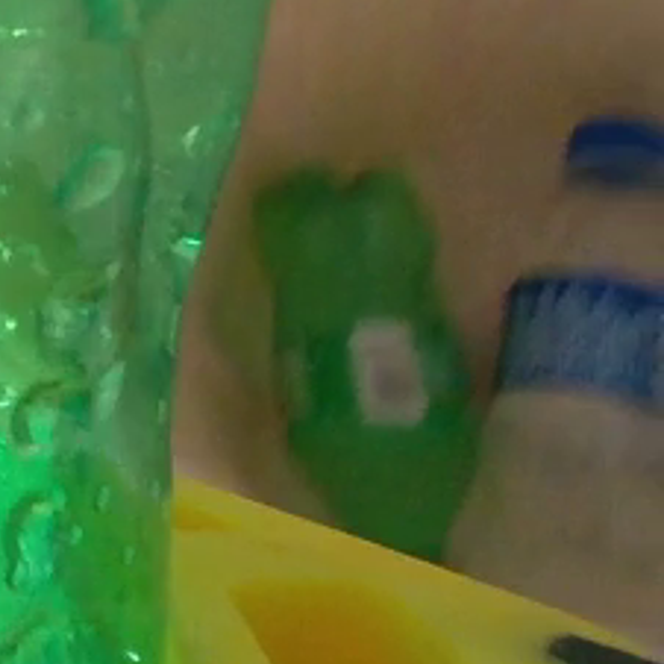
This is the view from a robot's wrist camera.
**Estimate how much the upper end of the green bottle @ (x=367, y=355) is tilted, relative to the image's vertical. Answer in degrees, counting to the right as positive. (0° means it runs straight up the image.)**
-11

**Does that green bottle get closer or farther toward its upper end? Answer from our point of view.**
Farther

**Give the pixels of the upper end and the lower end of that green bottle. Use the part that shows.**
(x=331, y=167) and (x=405, y=559)

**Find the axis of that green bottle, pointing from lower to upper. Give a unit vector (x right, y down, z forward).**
[-0.11, -0.96, 0.27]

